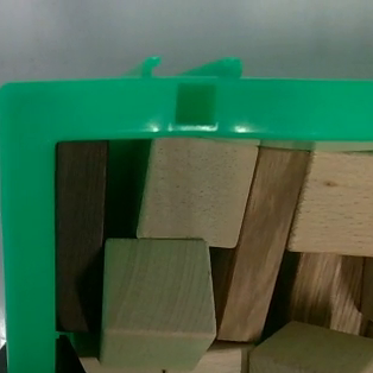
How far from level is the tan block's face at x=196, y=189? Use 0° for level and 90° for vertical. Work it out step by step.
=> Normal (right, down, forward): (0.32, 0.14, -0.94)
Up: (0.29, 0.14, -0.95)
Result: 2 degrees.
